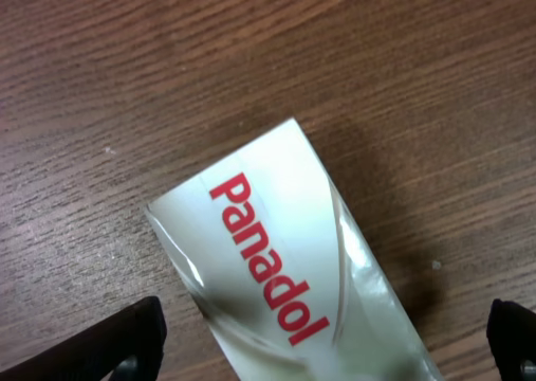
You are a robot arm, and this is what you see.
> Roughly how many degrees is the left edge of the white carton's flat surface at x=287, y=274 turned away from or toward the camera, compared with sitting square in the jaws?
0°
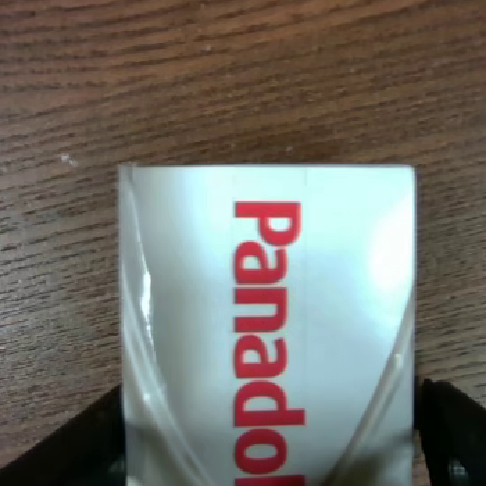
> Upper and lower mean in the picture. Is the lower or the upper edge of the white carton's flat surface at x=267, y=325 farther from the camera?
the lower edge
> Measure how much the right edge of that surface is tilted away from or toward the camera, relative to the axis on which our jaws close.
away from the camera by 5°
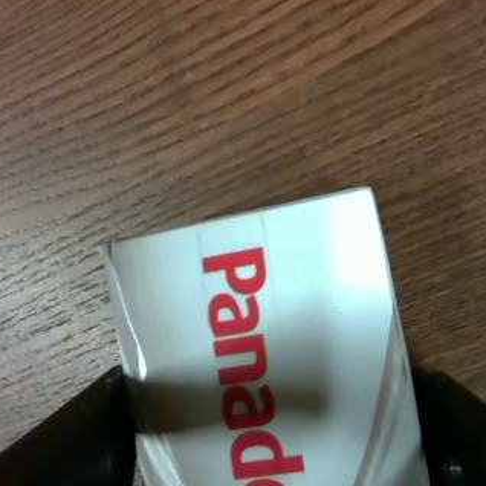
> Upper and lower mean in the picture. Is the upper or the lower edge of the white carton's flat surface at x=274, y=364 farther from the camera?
the lower edge
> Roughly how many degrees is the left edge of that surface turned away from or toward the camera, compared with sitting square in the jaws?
away from the camera by 7°
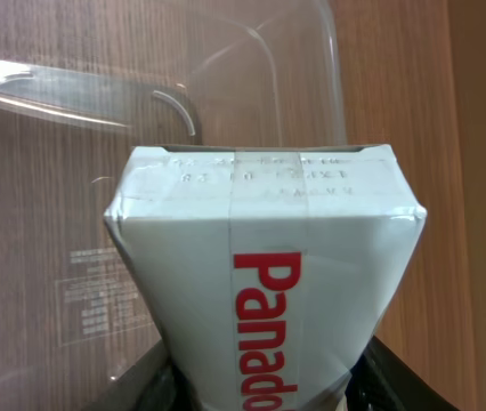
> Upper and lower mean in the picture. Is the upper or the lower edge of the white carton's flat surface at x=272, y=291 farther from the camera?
the lower edge
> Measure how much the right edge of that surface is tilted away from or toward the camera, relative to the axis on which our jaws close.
away from the camera by 5°
